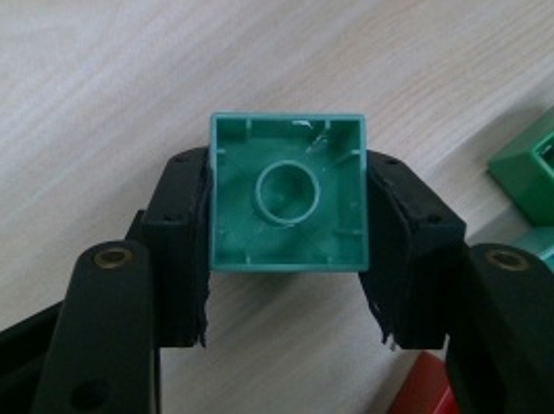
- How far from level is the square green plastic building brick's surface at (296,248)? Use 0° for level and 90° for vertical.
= 5 degrees
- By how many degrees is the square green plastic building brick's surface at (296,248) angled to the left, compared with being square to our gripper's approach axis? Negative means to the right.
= -3
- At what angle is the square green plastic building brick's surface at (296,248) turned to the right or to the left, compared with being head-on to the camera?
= 9 degrees to the right
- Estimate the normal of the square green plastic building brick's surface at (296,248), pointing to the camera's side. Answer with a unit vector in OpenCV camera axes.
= x=0.11, y=-0.15, z=-0.98
